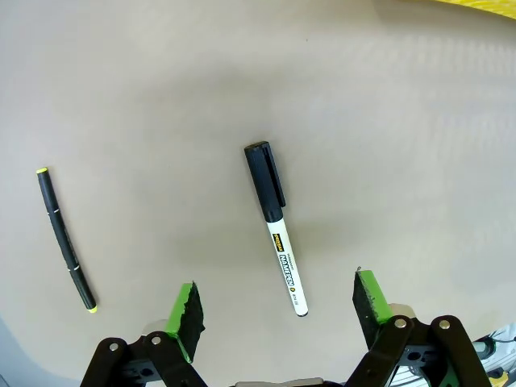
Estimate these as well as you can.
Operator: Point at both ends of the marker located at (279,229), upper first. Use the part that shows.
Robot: (256,143) and (301,316)
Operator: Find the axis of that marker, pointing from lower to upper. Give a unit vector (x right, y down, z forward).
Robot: (-0.25, -0.90, -0.35)
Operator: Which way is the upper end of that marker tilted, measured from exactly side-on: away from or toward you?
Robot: toward
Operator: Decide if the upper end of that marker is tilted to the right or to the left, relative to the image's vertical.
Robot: left
